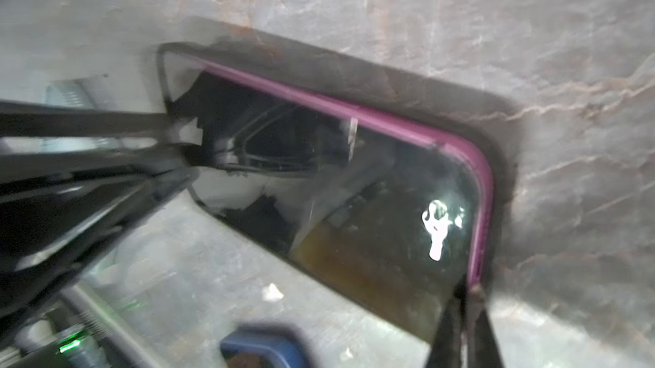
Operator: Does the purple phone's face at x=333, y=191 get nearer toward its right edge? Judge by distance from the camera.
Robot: Yes.
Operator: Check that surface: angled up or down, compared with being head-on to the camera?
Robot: Down.
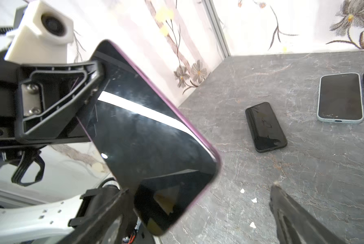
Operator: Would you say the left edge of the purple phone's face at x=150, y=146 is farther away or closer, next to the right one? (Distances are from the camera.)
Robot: Farther away.
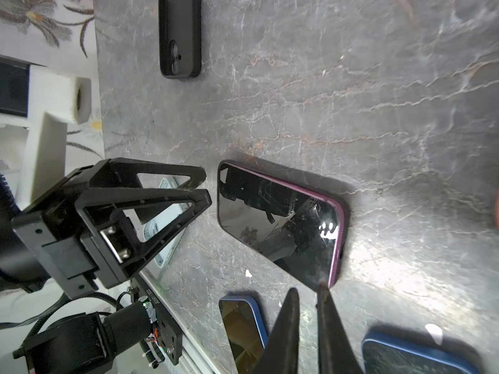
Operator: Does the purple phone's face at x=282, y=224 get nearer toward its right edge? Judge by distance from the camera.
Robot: Yes.
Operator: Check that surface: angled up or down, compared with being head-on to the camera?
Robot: Down.
